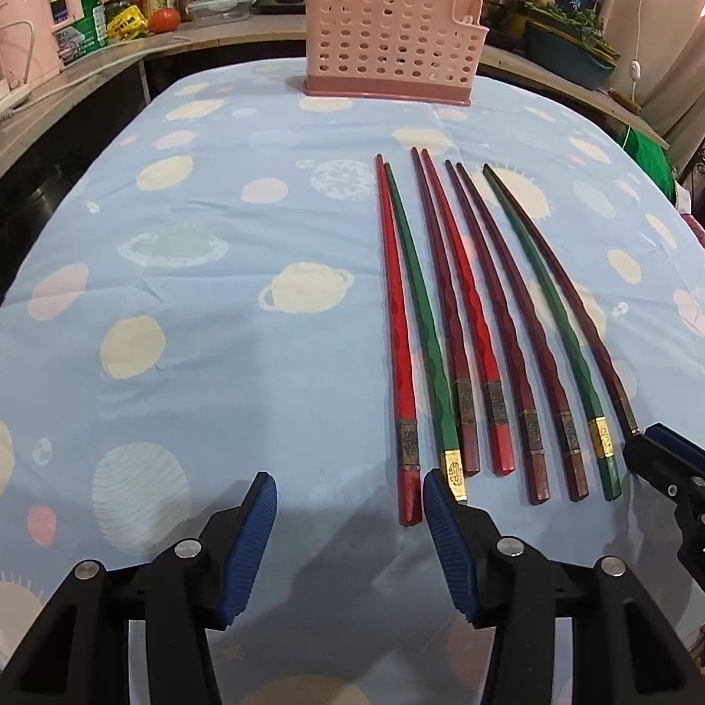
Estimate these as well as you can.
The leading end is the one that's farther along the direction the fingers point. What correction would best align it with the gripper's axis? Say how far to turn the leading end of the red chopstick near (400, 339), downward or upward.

turn it 49 degrees down

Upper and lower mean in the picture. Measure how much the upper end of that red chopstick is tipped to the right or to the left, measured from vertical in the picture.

5 degrees left

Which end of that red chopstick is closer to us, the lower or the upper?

lower

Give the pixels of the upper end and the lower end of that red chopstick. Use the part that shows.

(379, 155) and (411, 525)

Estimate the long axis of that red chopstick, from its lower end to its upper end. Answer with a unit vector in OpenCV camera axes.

[-0.01, -0.86, 0.51]

